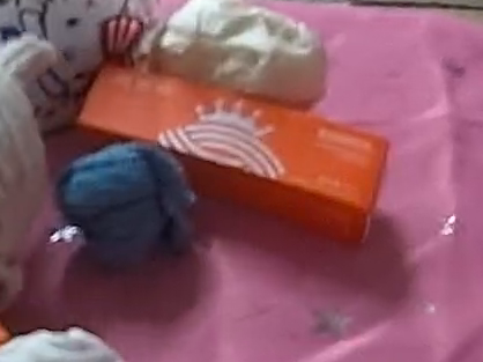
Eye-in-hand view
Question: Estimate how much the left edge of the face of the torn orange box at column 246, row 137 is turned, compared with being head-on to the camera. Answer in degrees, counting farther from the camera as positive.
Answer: 2

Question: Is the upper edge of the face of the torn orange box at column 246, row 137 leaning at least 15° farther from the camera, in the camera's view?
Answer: Yes

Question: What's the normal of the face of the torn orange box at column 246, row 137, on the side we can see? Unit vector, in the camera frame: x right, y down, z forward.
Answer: x=-0.03, y=-0.53, z=-0.85

